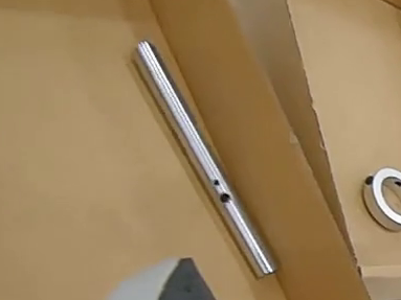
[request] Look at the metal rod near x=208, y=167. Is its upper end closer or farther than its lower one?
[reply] Farther.
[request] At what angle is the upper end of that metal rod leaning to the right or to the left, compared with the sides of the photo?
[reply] Left by 29°.
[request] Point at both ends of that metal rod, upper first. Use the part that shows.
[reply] x=140, y=42 and x=268, y=275
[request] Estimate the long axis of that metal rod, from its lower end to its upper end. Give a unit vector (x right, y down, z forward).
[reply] (-0.41, -0.85, 0.33)
